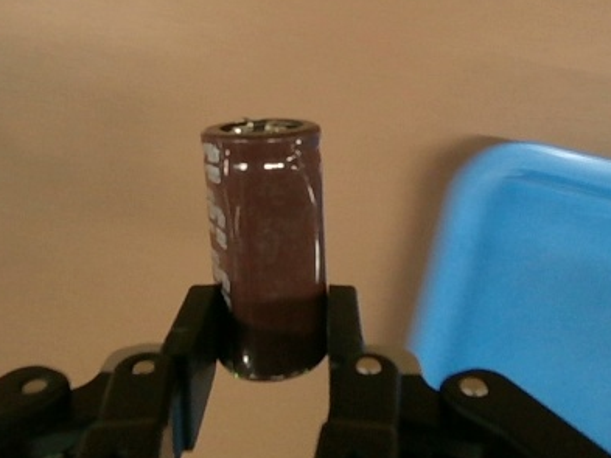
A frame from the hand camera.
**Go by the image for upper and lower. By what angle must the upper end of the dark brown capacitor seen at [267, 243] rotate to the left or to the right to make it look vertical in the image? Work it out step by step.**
Ends: upper [256, 119]; lower [279, 378]
Result: Turn it 5 degrees to the right.

